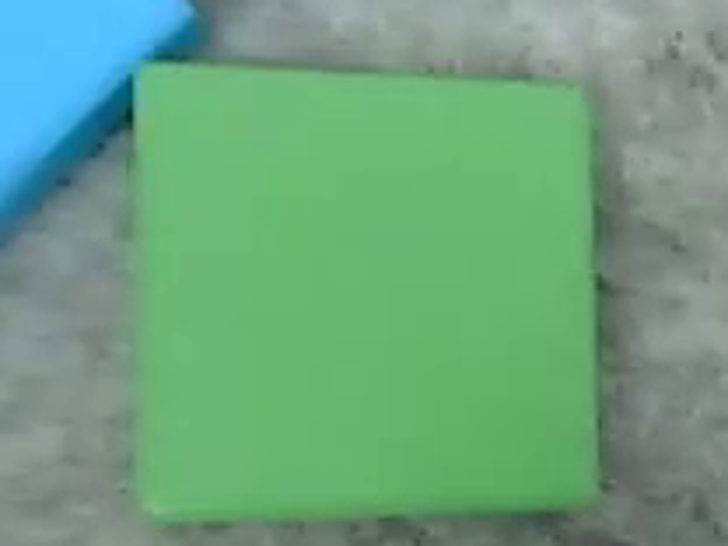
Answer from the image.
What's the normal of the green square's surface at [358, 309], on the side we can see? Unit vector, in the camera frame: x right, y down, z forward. x=-0.01, y=-0.19, z=-0.98
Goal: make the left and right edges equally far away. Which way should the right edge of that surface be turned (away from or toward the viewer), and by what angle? turn it away from the viewer by 1°
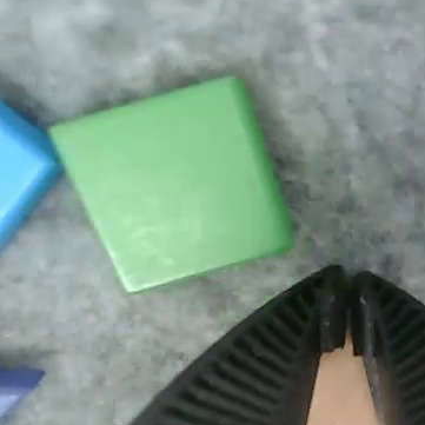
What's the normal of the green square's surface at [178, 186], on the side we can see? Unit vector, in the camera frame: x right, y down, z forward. x=-0.22, y=0.28, z=-0.93
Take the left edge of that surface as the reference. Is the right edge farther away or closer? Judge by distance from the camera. closer
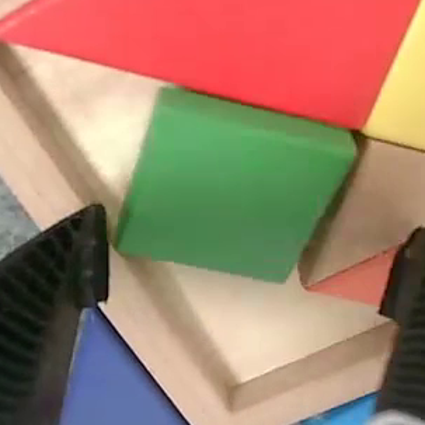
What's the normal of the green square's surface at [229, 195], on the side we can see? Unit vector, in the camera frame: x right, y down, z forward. x=0.10, y=0.57, z=-0.82
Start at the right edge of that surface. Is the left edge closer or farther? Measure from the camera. closer
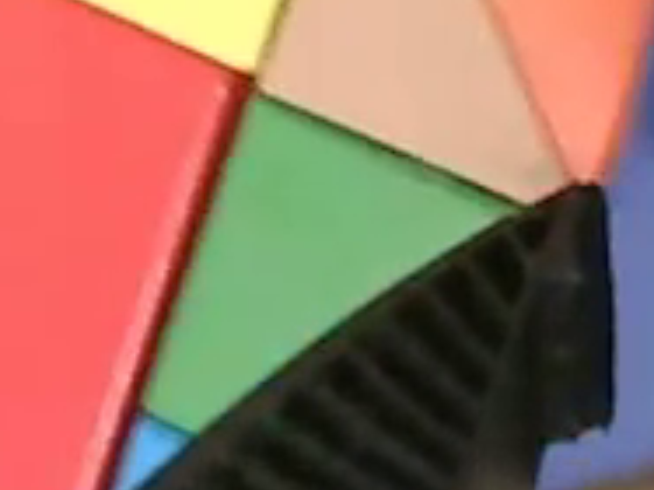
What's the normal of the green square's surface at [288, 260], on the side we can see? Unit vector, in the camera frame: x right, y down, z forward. x=-0.42, y=0.33, z=-0.85
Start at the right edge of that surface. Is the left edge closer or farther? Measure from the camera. farther
